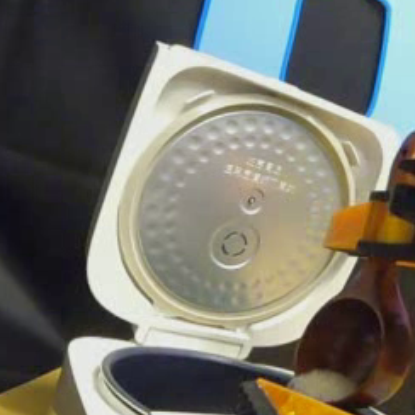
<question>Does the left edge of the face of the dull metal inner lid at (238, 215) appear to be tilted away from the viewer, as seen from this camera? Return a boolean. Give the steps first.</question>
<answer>Normal (right, down, forward): x=0.27, y=0.25, z=-0.93
Result: False</answer>
